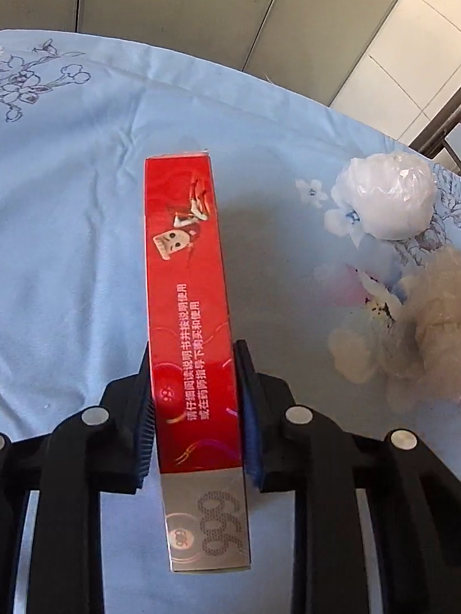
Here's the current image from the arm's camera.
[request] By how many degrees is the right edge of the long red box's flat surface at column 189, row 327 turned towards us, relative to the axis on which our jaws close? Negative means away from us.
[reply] -1
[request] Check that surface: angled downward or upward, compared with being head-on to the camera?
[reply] up
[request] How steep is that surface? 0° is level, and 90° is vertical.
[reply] 15°
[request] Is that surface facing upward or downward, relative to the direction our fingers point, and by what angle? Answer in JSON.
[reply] {"direction": "up", "degrees": 37}
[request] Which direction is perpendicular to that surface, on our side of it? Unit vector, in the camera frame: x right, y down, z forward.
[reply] (0.11, -0.25, -0.96)
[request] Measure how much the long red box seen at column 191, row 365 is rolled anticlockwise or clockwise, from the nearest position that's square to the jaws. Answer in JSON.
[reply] {"direction": "anticlockwise", "degrees": 7}
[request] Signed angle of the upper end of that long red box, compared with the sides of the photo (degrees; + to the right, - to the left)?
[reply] -6
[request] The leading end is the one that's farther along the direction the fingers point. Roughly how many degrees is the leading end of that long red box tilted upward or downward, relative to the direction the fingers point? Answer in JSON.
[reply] {"direction": "up", "degrees": 55}
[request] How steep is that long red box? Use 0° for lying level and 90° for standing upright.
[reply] 5°
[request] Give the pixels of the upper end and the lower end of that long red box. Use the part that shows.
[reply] column 172, row 155 and column 214, row 571
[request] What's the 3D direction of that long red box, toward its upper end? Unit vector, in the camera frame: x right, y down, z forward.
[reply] (-0.13, -0.97, 0.22)
